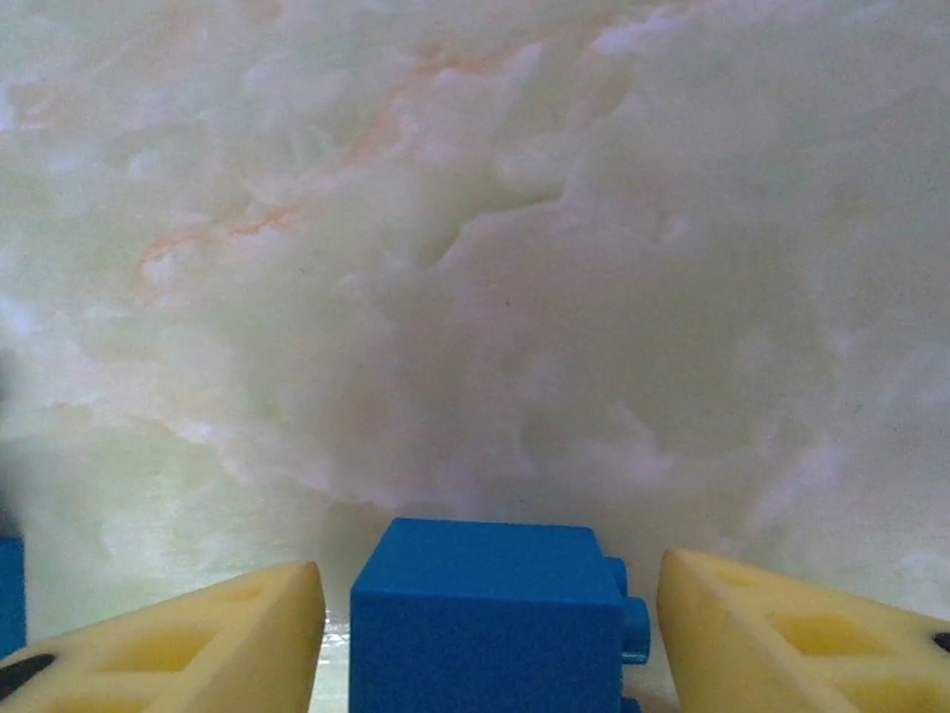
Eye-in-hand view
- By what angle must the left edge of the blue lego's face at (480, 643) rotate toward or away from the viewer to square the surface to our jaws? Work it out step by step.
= Normal (right, down, forward): [-0.04, -0.06, -1.00]
Line between the fingertips: [1.00, -0.03, -0.02]
Result: Turn it 1° toward the viewer.
